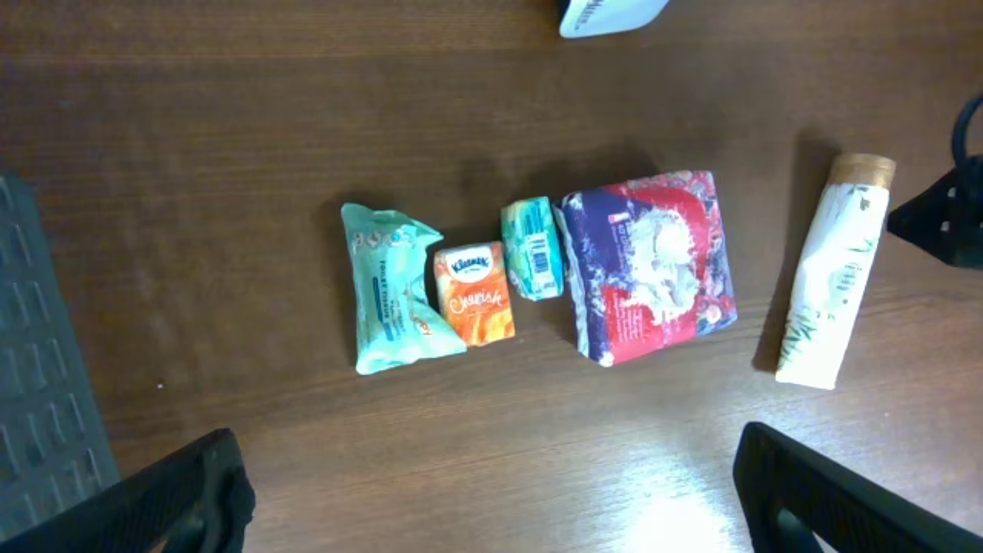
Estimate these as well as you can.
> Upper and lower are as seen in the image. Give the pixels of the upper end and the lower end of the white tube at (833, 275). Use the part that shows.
(863, 154) and (804, 388)
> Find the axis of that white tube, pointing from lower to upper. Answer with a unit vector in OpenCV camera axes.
[0.19, -0.98, -0.08]
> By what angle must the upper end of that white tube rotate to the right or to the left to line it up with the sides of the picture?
Turn it 14 deg left.
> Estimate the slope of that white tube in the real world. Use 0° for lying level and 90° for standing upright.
6 deg.
